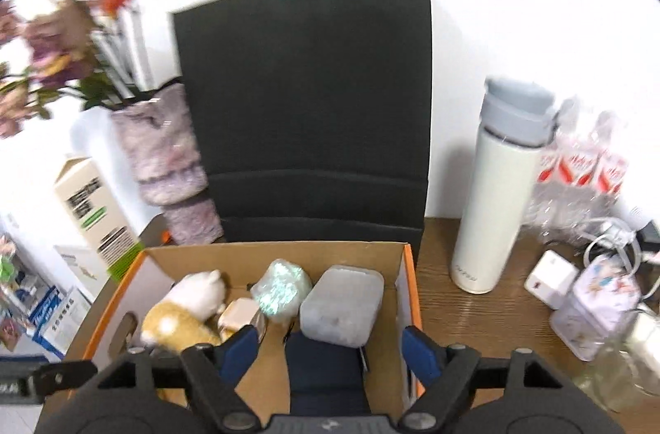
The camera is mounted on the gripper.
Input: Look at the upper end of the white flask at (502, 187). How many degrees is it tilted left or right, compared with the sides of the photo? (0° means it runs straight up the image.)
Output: Right by 14 degrees.
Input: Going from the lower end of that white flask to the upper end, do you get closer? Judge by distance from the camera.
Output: Yes.
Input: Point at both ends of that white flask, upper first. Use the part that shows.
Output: (522, 80) and (468, 291)
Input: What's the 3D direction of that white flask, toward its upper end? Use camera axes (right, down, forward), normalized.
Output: [-0.11, -0.77, -0.62]
